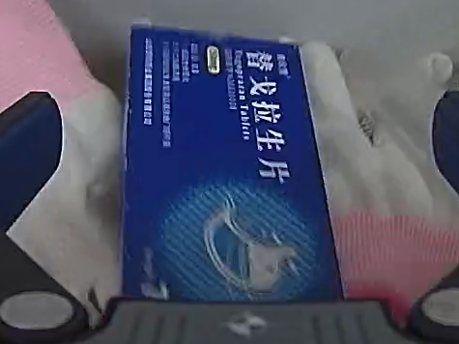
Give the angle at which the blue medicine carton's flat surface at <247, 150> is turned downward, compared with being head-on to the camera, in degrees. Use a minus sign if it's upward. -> -40
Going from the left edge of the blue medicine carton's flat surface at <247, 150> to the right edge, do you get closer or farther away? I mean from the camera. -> Farther away
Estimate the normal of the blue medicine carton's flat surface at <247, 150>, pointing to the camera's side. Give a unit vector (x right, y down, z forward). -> (0.16, -0.61, -0.77)
